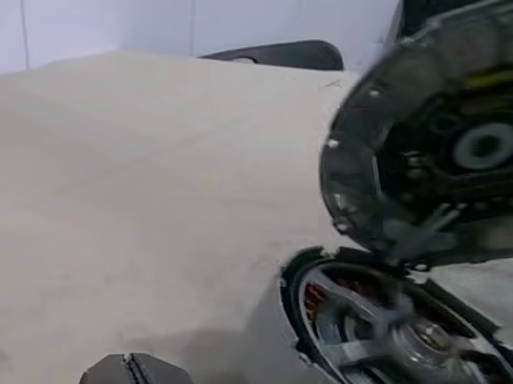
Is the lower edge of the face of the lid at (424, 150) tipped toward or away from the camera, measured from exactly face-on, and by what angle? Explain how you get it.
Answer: Normal (right, down, forward): (-0.22, 0.39, -0.89)
Result: away by 20 degrees
